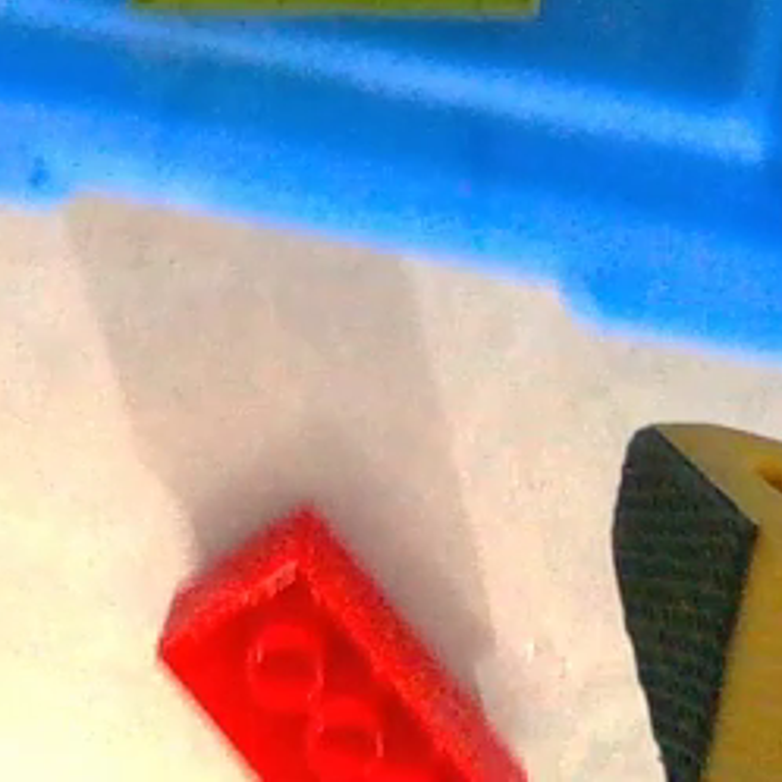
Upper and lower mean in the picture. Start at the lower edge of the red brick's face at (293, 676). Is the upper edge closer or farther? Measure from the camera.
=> Closer.
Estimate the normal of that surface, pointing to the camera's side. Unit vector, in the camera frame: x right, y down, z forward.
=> [0.06, 0.37, -0.93]
